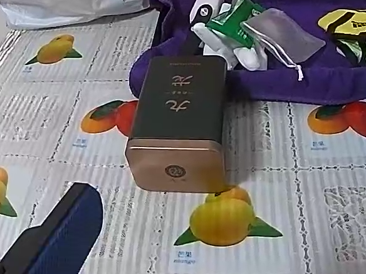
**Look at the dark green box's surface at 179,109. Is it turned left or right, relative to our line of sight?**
left

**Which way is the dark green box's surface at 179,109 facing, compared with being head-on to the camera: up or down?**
up

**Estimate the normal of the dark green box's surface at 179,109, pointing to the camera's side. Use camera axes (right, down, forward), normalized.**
x=-0.12, y=-0.64, z=-0.76

